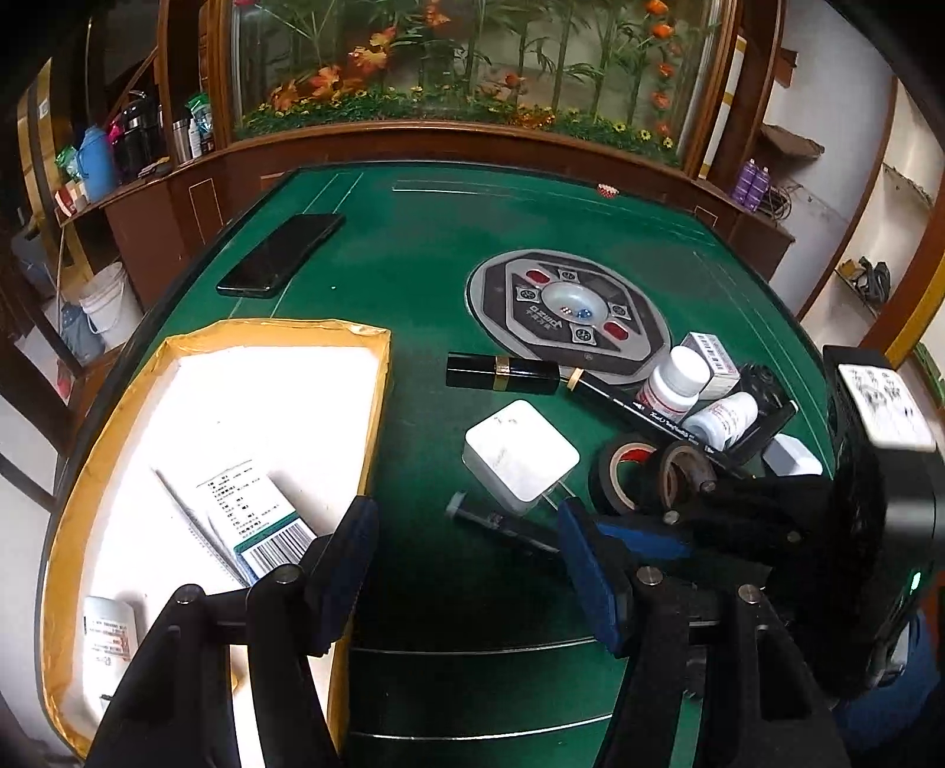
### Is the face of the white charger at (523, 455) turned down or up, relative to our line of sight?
Up.

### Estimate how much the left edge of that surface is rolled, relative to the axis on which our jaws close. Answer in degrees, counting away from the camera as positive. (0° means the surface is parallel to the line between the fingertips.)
-1

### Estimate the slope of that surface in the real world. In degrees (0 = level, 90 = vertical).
5°.

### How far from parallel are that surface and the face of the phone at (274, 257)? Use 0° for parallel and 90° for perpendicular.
6°.

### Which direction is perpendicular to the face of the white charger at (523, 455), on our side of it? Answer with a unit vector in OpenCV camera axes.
[0.05, -0.59, -0.80]

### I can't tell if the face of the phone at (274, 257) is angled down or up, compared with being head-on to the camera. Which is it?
Up.

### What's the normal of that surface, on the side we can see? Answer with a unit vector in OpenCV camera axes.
[0.13, -0.64, -0.76]

